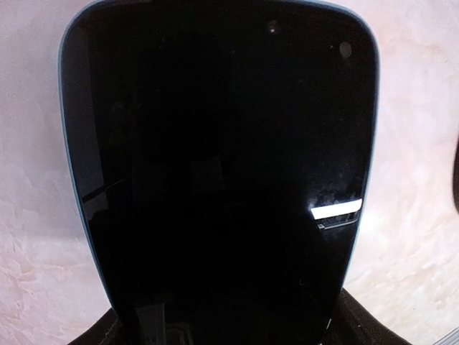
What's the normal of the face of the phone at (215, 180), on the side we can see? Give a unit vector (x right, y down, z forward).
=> x=0.10, y=0.26, z=-0.96
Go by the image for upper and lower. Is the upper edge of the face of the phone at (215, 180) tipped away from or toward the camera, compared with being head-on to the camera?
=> Toward
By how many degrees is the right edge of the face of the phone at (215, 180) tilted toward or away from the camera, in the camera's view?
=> 3° away
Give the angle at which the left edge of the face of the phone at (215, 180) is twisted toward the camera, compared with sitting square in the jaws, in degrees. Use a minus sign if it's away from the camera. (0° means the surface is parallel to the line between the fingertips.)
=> 6
